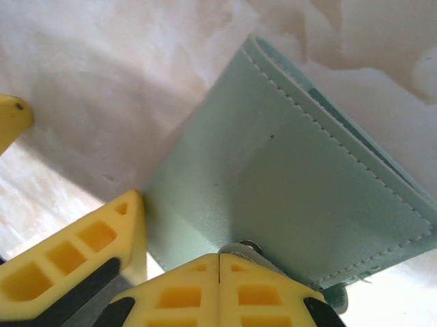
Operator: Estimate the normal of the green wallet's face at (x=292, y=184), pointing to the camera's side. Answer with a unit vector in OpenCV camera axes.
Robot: x=-0.41, y=0.27, z=-0.87
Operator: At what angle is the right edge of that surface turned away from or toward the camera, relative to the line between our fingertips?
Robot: 25° toward
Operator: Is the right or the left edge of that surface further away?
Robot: left
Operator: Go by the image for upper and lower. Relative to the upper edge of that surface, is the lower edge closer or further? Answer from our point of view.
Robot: further
